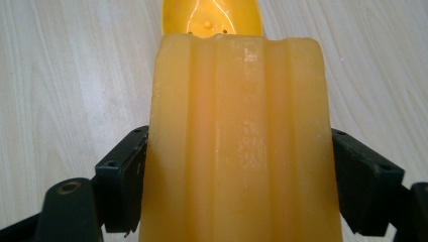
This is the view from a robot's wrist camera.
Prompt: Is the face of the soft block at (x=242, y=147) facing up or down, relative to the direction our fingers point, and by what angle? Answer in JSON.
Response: {"direction": "up", "degrees": 29}

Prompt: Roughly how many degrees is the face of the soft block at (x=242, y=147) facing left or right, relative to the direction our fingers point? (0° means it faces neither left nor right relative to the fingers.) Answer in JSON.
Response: {"direction": "none", "degrees": 0}

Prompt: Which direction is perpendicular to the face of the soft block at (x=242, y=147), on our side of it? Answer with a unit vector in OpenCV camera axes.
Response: [0.01, -0.19, -0.98]

